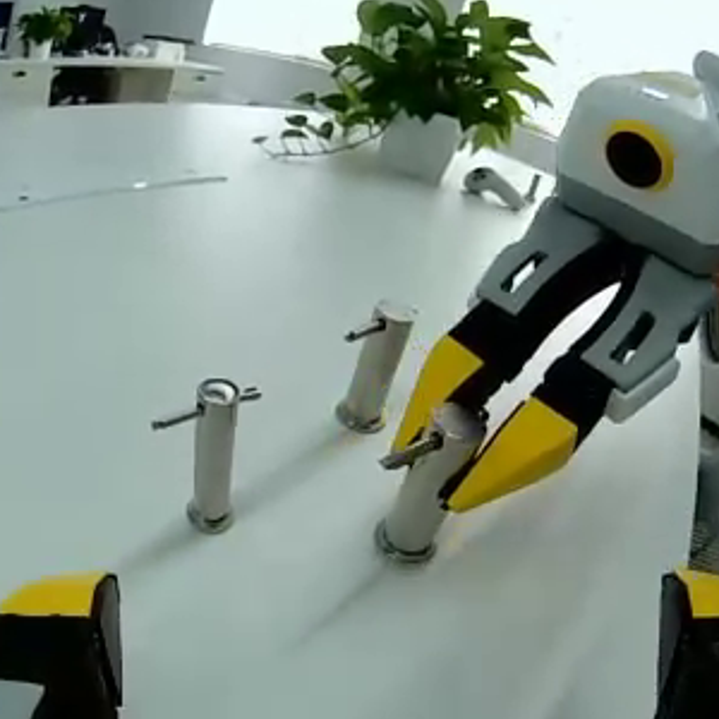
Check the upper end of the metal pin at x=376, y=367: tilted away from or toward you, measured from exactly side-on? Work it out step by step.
Ends: upper x=398, y=303; lower x=354, y=430
Axis, lower to upper (right, down, forward): (0.25, -0.79, -0.55)
Result: Toward me
